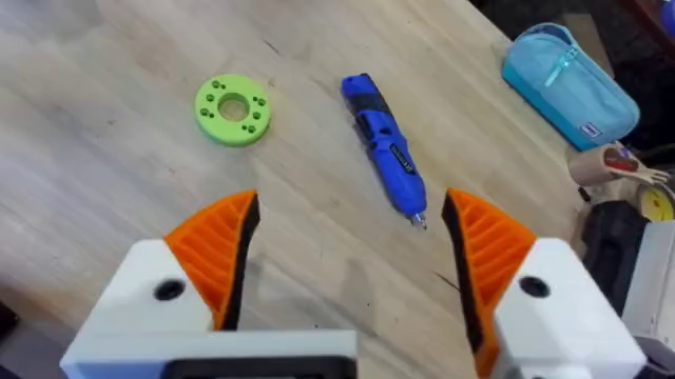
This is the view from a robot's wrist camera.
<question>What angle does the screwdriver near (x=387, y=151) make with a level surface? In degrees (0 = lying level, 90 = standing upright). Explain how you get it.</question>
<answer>Ends: upper (x=351, y=74); lower (x=423, y=228)
Axis, lower to upper (right, down, forward): [-0.41, -0.91, 0.09]
Up: [0.31, -0.19, -0.93]
Result: 2°</answer>
